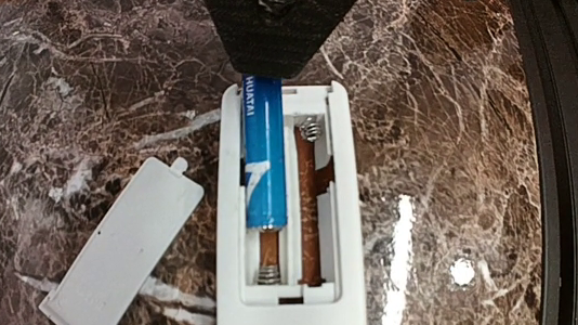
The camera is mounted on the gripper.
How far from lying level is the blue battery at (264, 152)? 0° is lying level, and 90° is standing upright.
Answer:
17°
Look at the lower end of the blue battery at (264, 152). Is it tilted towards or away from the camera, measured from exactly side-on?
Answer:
towards
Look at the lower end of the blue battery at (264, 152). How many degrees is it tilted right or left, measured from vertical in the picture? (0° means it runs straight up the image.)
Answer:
right by 2°
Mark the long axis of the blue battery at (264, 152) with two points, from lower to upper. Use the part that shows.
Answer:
(267, 229) and (262, 75)
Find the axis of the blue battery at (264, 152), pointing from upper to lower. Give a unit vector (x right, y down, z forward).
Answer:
[0.04, 0.99, -0.15]
